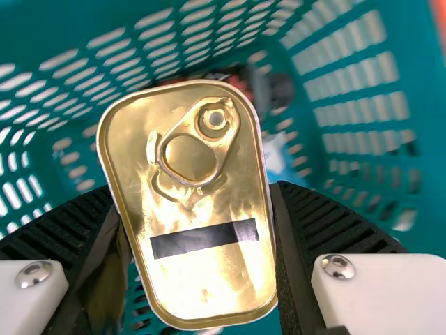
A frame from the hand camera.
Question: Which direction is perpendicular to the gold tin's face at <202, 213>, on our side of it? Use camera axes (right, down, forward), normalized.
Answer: (0.06, 0.15, -0.99)

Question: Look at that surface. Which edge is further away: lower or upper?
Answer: lower

